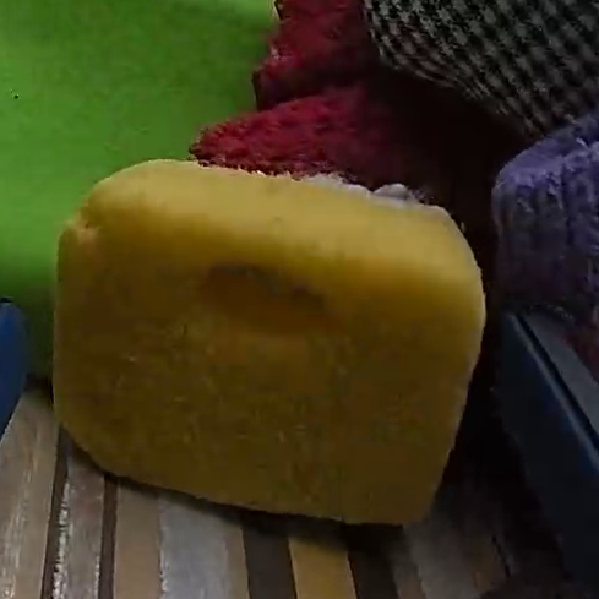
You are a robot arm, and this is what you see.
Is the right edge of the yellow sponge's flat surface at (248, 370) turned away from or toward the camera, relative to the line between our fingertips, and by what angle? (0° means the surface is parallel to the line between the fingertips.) toward by 12 deg
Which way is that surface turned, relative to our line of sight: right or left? left
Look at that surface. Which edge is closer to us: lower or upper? upper
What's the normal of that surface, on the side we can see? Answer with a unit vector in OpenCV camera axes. x=-0.13, y=0.42, z=-0.90
